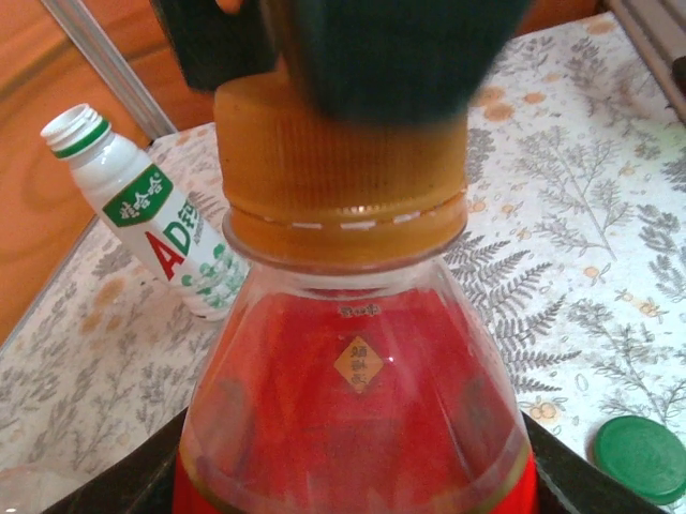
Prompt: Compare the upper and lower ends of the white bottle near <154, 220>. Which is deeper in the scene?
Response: lower

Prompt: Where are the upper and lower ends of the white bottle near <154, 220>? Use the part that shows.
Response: <61, 115> and <233, 309>

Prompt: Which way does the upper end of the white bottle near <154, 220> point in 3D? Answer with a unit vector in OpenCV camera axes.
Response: [-0.39, -0.69, -0.61]

